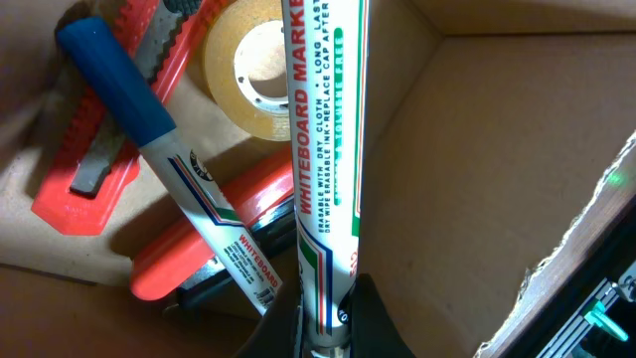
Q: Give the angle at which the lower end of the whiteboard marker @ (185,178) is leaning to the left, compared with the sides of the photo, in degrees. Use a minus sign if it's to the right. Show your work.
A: Ends: lower (273,304); upper (76,21)
Result: -35
